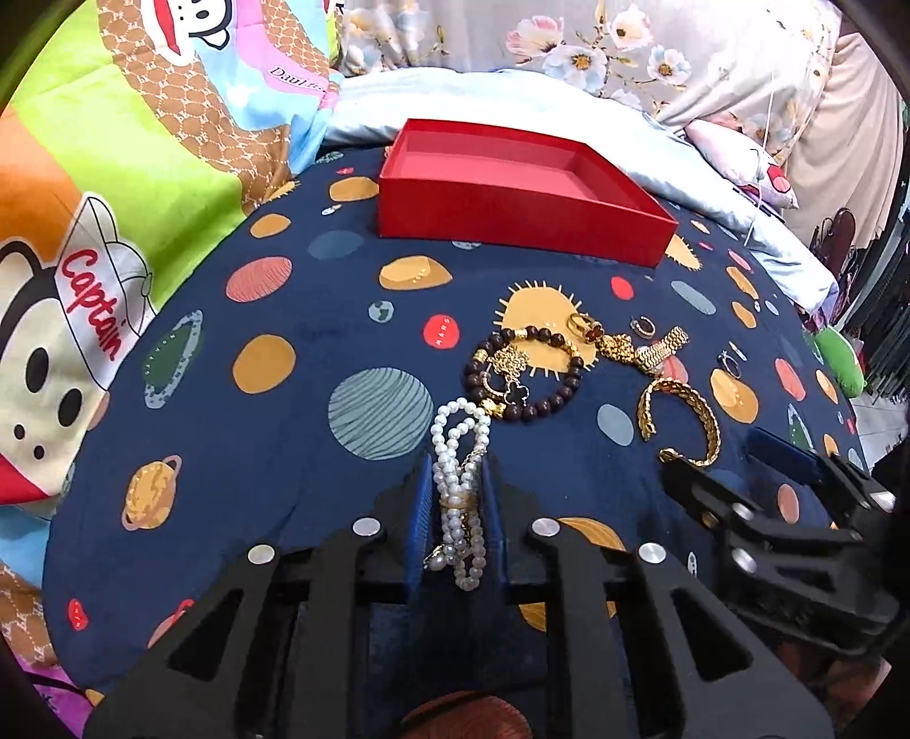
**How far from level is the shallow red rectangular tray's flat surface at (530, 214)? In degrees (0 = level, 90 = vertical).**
88 degrees

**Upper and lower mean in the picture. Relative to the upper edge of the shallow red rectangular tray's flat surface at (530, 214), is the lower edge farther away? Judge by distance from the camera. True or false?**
true

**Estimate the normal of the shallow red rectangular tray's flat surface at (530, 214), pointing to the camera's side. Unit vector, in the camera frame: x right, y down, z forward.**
(0.06, 0.81, -0.59)

